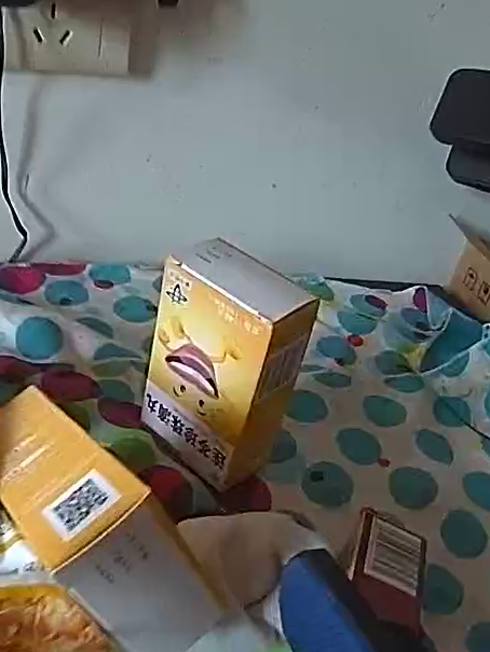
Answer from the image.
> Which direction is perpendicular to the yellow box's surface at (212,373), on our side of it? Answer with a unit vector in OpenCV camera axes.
(-0.62, 0.33, -0.71)
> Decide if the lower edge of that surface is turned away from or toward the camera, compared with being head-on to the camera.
away
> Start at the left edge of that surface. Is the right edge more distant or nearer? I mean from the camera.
nearer
